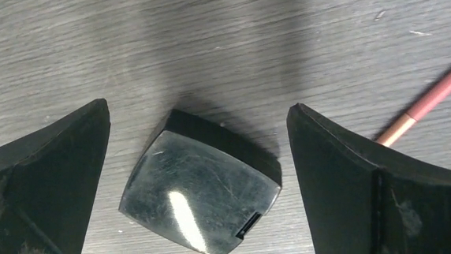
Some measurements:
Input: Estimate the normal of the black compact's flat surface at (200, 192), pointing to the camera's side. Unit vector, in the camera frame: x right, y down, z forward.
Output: x=-0.07, y=0.53, z=-0.85
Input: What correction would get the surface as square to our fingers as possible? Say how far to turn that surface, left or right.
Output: Turn it right by 8°.
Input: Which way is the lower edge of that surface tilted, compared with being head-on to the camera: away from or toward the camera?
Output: Away from the camera.
